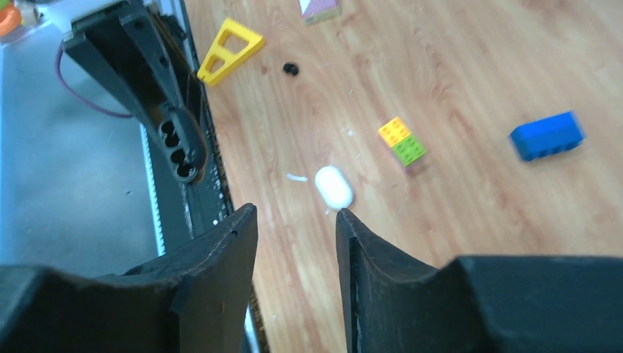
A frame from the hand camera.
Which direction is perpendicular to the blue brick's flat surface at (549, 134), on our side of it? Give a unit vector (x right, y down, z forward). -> (-0.25, -0.24, -0.94)
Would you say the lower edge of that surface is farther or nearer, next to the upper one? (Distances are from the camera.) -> nearer
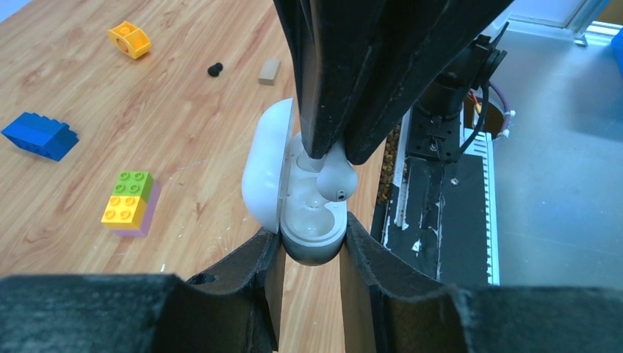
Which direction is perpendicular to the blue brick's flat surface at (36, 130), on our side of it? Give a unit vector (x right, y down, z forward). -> (0.04, -0.50, -0.87)
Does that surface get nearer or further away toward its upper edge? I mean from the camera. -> further away
